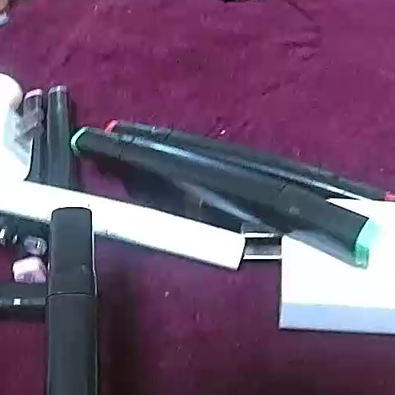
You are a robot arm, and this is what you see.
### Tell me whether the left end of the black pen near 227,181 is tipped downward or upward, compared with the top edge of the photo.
up

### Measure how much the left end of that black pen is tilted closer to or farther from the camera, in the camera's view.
34 deg farther

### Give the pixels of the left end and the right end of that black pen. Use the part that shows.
74,130 and 375,243

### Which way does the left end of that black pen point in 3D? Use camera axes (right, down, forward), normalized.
[-0.78, -0.30, 0.54]

